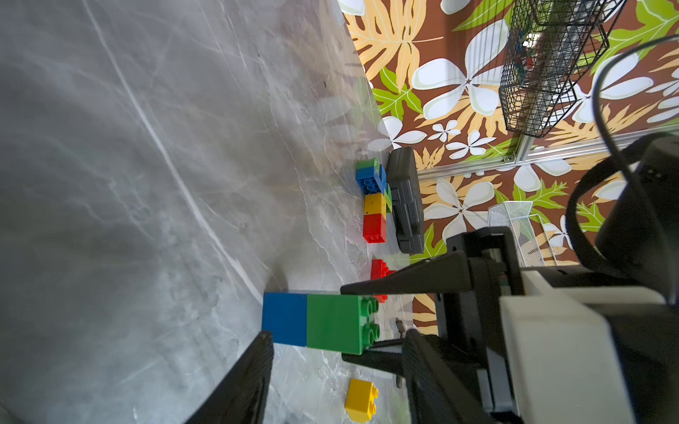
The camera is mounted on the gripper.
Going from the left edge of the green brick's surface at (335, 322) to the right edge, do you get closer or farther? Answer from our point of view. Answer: Closer.
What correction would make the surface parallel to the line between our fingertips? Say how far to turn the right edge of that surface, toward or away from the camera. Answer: Turn it away from the camera by 26 deg.
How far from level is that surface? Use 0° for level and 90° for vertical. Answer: 89 deg.
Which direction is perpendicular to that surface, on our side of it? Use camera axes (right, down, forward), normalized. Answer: (-0.44, -0.20, -0.88)
